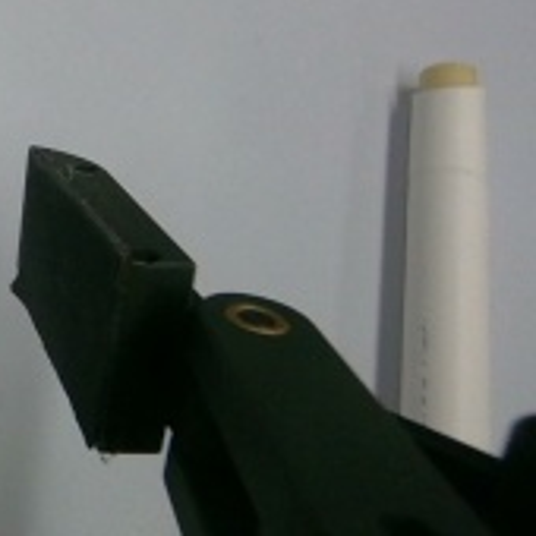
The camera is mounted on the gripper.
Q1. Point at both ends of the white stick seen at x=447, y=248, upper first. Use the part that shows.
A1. x=451, y=63 and x=444, y=439

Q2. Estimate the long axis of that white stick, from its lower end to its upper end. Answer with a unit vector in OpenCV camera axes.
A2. x=0.12, y=-0.96, z=0.24

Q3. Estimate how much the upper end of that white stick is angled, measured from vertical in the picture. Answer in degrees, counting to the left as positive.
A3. -1

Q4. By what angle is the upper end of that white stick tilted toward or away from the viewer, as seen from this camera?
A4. 17 degrees away

